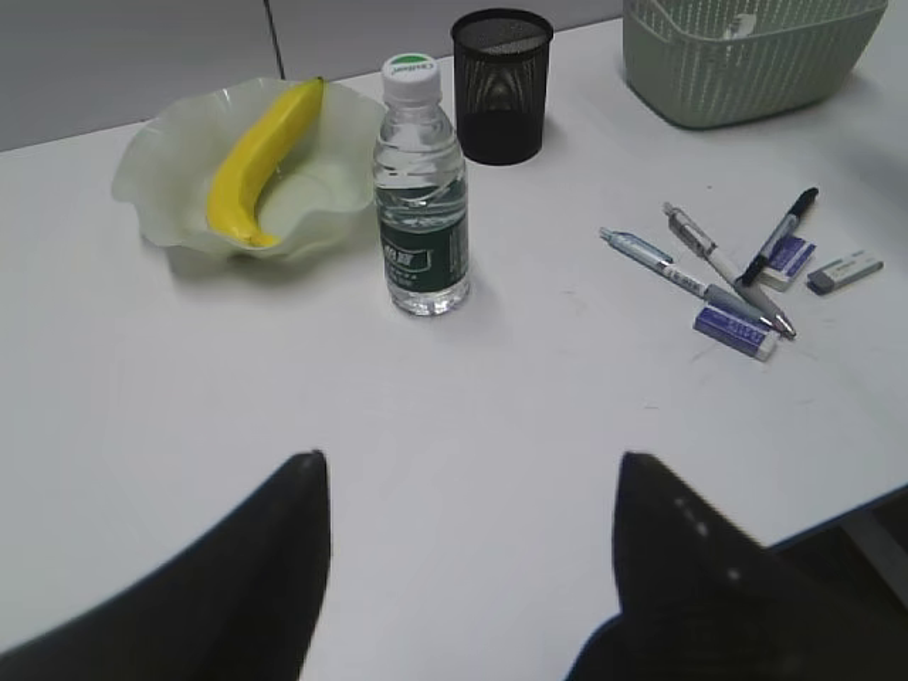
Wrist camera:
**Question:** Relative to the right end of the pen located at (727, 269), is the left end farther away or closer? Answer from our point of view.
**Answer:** Farther away

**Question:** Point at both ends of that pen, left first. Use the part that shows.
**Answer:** (662, 207) and (796, 335)

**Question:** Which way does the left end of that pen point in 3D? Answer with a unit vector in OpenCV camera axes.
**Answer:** [-0.38, -0.68, 0.62]

